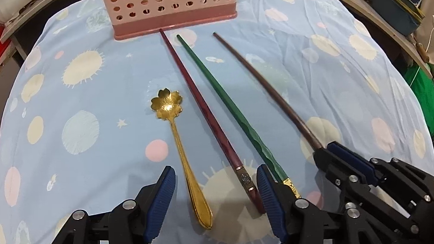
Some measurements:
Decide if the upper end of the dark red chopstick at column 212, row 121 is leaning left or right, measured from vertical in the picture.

left

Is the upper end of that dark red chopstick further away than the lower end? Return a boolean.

true

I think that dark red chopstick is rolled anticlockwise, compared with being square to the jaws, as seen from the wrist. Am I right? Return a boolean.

true

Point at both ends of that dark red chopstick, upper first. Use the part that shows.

column 160, row 29 and column 264, row 213

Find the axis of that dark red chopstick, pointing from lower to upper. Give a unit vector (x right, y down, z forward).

(-0.46, -0.79, 0.40)

